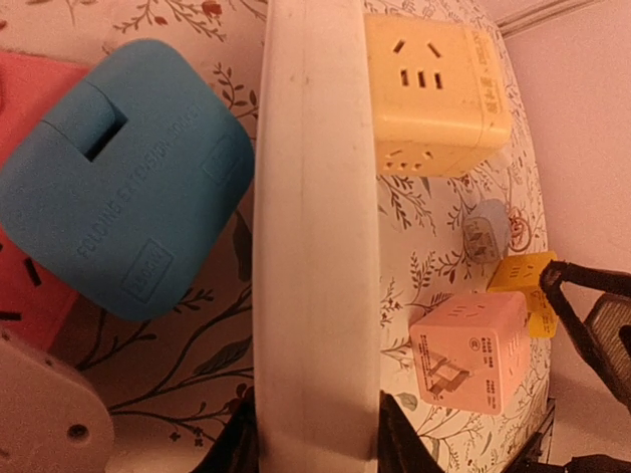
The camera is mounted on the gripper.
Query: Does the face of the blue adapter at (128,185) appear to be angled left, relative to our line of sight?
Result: no
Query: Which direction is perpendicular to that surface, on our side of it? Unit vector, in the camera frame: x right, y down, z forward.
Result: [0.74, -0.03, -0.67]
